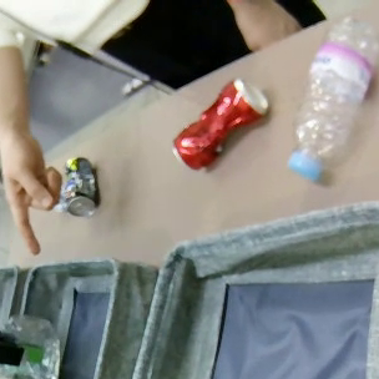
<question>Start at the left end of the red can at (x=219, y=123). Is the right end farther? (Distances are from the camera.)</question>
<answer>no</answer>
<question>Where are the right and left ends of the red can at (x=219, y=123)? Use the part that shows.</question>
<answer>(x=256, y=86) and (x=182, y=161)</answer>
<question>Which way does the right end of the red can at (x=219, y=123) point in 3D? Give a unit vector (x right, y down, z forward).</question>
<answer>(0.63, -0.58, -0.52)</answer>
